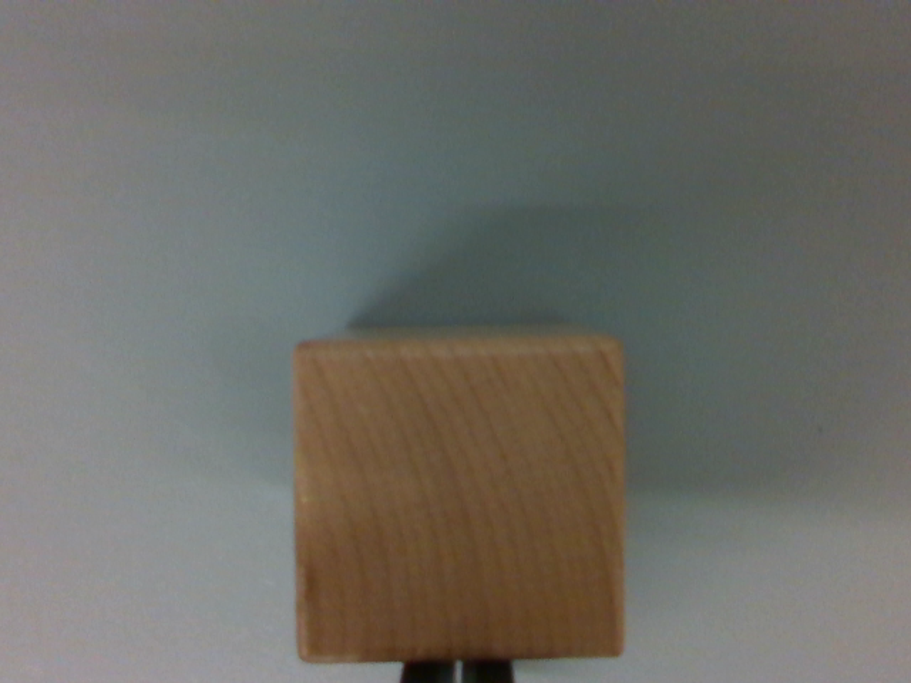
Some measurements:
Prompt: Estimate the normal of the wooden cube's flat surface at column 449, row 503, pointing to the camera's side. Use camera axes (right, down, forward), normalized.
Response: [-0.02, 0.07, -1.00]

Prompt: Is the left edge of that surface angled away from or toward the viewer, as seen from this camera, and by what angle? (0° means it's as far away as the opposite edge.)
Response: 1° away from the viewer

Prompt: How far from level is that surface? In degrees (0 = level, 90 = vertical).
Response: 1°

